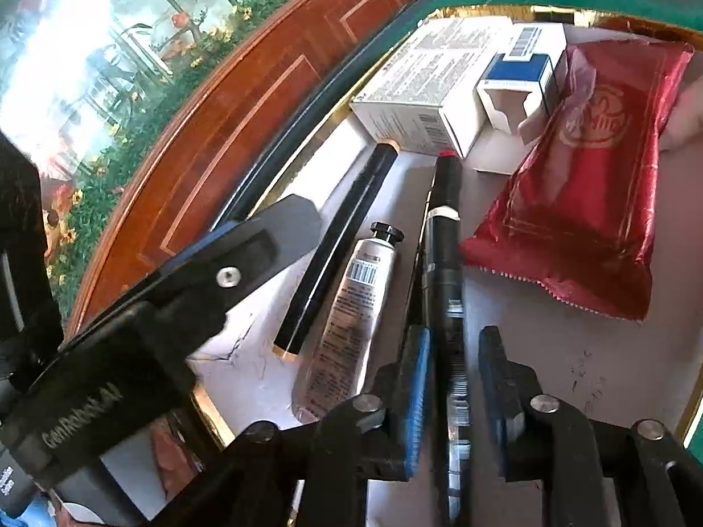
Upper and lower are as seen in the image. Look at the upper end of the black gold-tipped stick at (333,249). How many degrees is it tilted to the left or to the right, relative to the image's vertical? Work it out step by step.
Ends: upper (391,145); lower (282,356)
Result: Right by 27 degrees.
